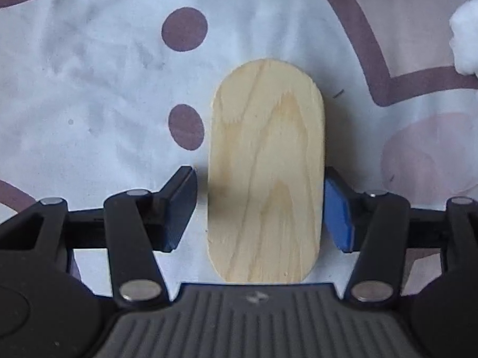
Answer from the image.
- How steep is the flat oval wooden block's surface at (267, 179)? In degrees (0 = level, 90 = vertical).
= 3°
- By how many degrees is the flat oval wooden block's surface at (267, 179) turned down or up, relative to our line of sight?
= Down by 6°
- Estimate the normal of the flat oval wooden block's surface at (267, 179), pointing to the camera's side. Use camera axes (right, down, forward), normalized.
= [-0.09, 0.10, -0.99]
